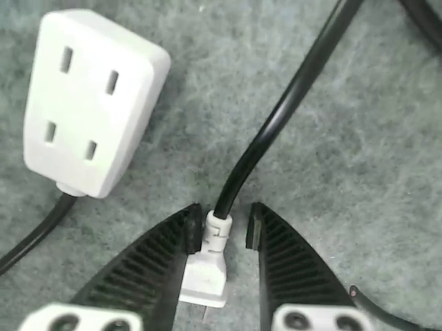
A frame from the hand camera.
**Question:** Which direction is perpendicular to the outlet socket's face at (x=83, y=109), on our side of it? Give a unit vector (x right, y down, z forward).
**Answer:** [-0.11, 0.45, -0.89]

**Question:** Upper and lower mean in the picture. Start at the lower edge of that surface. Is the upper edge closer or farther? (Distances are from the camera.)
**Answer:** Closer

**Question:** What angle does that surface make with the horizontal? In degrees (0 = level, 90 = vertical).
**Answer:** 5 deg

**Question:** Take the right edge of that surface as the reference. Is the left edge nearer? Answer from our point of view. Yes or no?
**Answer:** No

